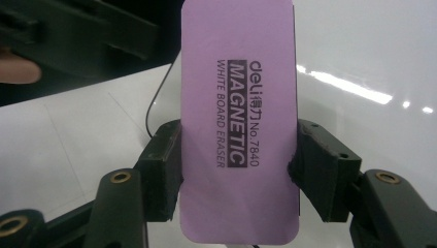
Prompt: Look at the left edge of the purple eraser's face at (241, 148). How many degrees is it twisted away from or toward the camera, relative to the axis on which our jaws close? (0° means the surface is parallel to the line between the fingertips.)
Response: 5° away from the camera

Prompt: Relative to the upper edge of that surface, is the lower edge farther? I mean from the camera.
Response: yes

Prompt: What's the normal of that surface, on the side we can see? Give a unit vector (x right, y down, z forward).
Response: x=-0.08, y=0.09, z=-0.99

